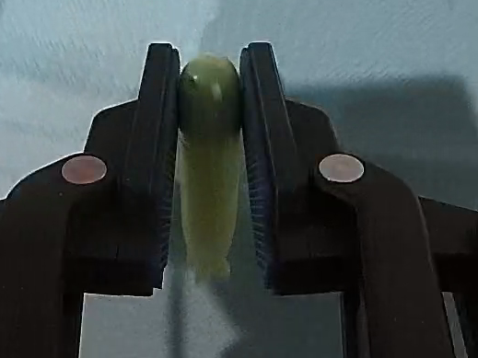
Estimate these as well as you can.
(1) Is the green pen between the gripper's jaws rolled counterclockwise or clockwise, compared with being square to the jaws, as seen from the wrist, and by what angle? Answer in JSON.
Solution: {"direction": "CW", "degrees": 1}
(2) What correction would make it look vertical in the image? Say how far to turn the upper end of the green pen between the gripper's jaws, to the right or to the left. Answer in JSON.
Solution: {"turn": "left", "degrees": 2}
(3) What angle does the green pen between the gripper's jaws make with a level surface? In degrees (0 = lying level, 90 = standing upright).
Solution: 43°.
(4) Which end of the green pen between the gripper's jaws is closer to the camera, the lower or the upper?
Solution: Upper.
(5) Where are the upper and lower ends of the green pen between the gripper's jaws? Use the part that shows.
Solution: x=214, y=54 and x=207, y=281
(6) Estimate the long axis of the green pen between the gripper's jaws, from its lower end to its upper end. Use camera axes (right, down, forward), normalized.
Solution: x=0.05, y=-0.72, z=-0.69
